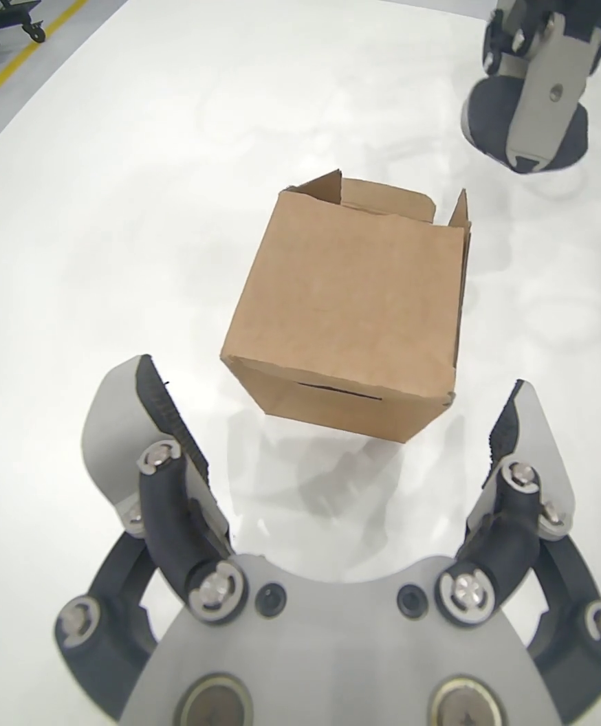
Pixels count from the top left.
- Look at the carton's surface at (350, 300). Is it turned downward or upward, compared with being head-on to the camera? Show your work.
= Normal (right, down, forward): (-0.04, -0.41, -0.91)
Result: upward
